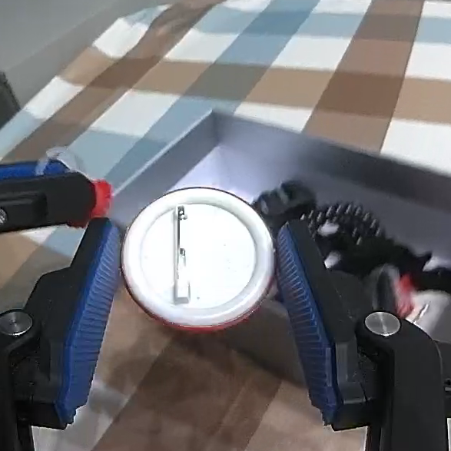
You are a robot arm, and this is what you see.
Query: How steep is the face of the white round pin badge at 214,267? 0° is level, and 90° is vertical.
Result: 23°.
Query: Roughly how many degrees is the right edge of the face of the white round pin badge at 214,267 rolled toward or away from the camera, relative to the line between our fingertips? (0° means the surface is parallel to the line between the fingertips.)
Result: Toward by 1°.
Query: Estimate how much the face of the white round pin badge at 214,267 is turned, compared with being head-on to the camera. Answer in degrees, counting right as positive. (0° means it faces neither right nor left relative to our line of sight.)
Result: 1
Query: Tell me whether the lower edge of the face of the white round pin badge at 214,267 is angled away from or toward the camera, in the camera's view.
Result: Toward.
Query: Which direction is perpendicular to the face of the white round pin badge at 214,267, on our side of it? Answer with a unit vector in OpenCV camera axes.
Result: x=0.04, y=-0.42, z=-0.91
